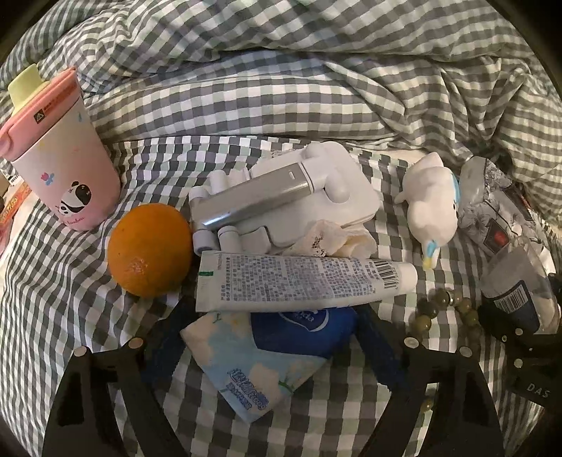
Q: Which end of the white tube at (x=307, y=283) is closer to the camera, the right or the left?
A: left
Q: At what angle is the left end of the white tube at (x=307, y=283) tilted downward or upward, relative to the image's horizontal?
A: 1° down
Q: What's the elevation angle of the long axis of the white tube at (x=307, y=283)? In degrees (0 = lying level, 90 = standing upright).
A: 8°
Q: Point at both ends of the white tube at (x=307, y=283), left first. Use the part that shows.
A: (x=196, y=282) and (x=417, y=277)
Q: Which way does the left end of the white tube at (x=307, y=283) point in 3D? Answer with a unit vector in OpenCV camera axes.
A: (-0.98, -0.05, -0.20)
